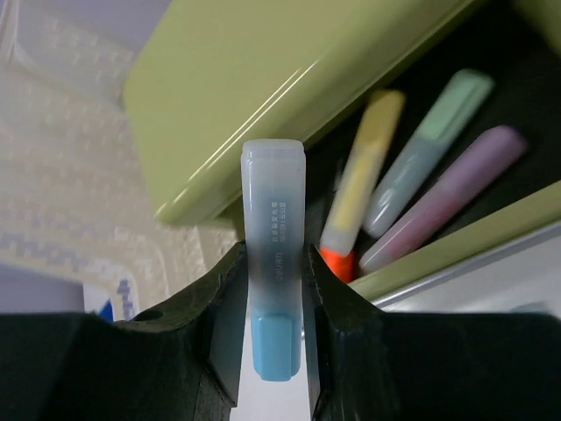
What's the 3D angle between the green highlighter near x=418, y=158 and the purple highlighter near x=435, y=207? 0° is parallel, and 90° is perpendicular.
10°
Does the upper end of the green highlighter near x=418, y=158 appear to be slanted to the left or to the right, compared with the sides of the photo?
right
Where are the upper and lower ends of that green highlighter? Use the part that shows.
x=480, y=72 and x=365, y=231
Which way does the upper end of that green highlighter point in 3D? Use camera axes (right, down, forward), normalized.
[0.46, -0.79, -0.40]
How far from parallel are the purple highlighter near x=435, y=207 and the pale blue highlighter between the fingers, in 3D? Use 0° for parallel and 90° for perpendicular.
38°
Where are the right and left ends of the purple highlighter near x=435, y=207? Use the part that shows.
x=517, y=132 and x=364, y=272
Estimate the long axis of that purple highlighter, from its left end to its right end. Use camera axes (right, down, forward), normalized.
[0.61, -0.70, -0.37]
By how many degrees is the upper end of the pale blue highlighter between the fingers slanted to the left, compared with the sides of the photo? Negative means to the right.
0
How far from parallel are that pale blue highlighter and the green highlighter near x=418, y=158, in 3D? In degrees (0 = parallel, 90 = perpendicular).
28°
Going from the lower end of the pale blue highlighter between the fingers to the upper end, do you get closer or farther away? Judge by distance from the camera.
closer
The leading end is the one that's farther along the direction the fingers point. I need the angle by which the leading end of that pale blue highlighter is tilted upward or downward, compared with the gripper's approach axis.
up by 61°
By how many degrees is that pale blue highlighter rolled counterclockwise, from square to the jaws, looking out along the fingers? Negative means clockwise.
-1
